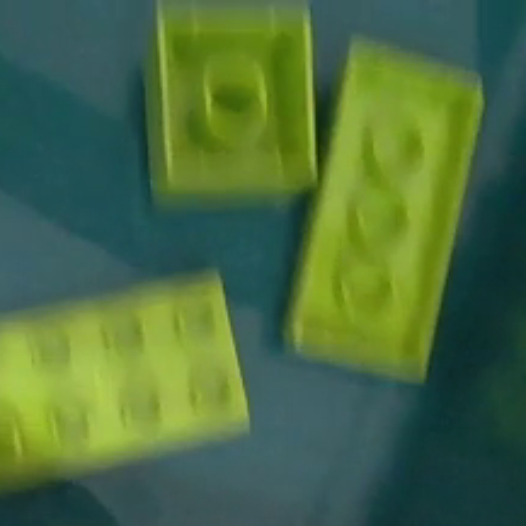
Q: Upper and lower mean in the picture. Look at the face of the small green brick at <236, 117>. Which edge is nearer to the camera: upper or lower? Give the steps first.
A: Normal (right, down, forward): x=0.25, y=-0.08, z=-0.96
Result: Lower
